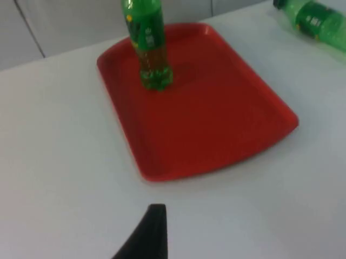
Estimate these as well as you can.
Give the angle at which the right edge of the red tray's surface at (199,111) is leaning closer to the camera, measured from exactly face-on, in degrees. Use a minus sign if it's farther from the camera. 4
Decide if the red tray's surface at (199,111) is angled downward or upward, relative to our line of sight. Up.
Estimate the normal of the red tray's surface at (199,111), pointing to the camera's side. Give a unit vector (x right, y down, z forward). [-0.11, -0.66, -0.74]
